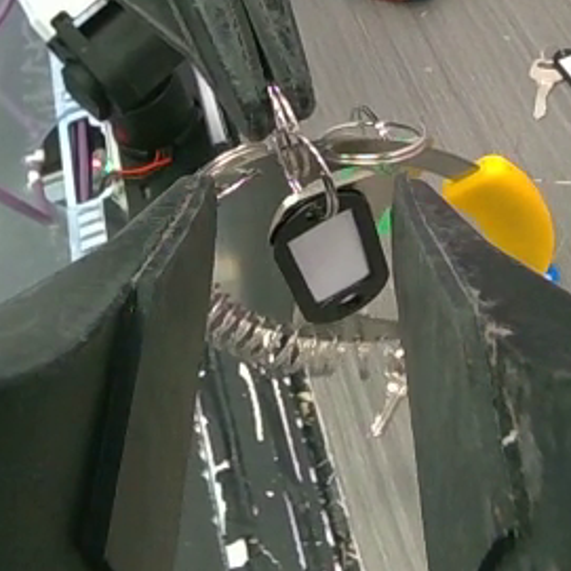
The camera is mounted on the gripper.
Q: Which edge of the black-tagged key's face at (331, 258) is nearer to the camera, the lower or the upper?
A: upper
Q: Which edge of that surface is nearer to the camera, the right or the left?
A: left
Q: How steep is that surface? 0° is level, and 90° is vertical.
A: 49 degrees
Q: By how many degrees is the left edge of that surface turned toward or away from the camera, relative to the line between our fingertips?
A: 8 degrees toward
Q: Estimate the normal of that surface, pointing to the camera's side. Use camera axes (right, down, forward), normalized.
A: [0.10, 0.37, -0.92]
